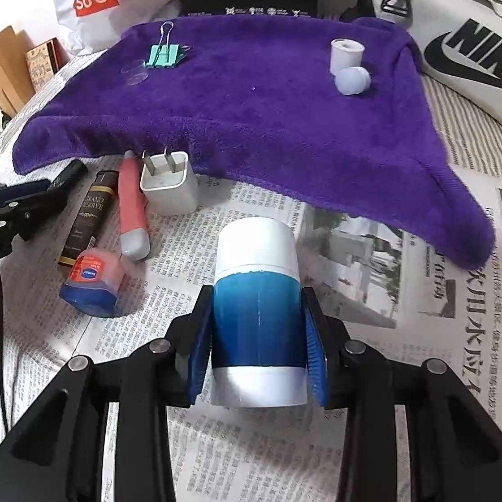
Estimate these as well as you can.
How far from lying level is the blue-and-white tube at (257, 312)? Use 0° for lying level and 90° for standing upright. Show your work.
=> Ends: upper (254, 217); lower (261, 407)
Axis, lower to upper (right, down, forward): [-0.02, -0.92, 0.40]
Up: [-0.12, -0.39, -0.91]
Result: 0 degrees
